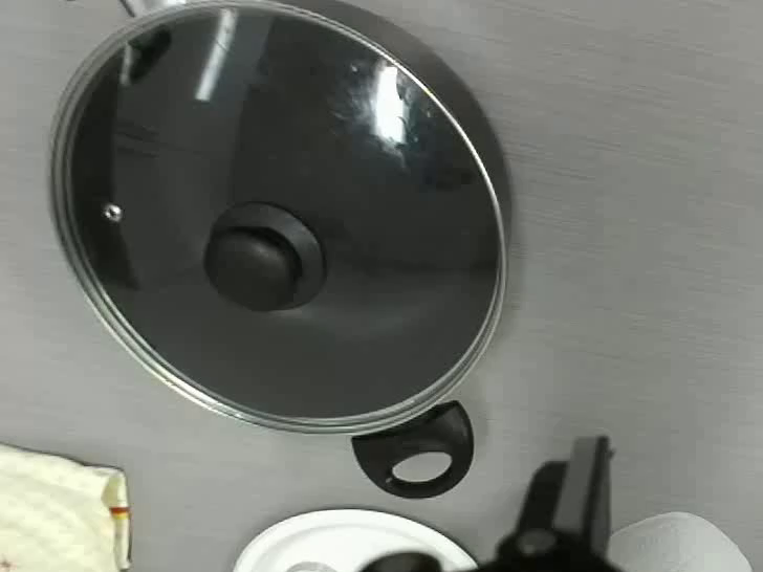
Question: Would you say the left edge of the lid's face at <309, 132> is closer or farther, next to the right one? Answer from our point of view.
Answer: farther

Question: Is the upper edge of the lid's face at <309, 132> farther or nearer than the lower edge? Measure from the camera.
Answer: nearer

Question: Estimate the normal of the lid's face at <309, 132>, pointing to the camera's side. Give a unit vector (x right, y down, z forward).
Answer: [-0.35, 0.38, -0.86]

